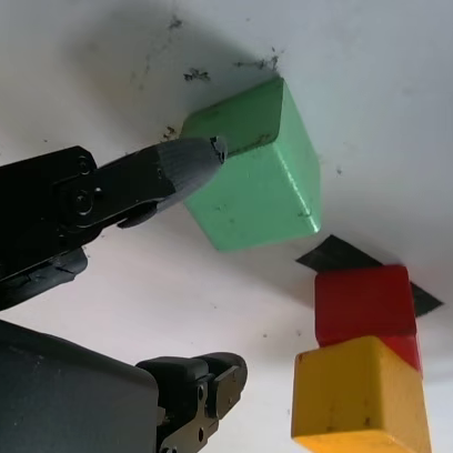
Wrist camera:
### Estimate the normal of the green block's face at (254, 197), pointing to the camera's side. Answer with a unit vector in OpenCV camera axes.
(-0.15, 0.67, -0.73)

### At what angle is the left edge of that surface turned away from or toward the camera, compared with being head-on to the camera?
away from the camera by 7°

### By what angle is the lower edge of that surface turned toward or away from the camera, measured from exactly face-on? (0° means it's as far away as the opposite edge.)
away from the camera by 38°

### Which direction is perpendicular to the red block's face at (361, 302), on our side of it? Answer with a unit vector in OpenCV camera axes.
(-0.35, -0.71, -0.61)

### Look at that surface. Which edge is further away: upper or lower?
the upper edge

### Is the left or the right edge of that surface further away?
the left edge

